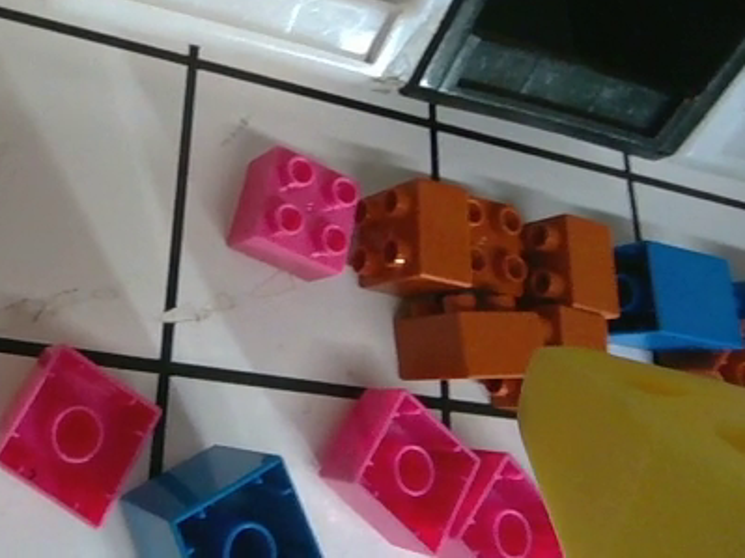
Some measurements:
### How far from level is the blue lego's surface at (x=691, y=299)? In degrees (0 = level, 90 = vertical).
1°

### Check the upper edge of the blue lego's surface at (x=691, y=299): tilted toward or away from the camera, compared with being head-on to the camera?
away

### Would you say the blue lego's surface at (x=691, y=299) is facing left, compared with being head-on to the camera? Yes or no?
no

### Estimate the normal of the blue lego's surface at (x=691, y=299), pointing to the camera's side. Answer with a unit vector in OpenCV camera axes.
x=0.57, y=-0.14, z=-0.81

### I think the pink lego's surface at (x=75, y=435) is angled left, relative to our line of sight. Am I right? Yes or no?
no

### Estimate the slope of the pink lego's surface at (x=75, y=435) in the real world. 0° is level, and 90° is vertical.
4°

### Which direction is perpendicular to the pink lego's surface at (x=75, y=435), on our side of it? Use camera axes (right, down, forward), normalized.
x=0.53, y=-0.18, z=-0.83

